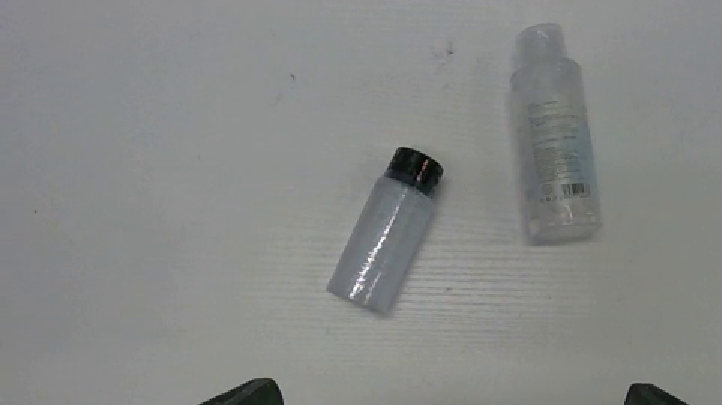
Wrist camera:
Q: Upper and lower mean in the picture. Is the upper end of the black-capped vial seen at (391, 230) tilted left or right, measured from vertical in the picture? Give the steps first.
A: Ends: upper (423, 154); lower (359, 305)
Result: right
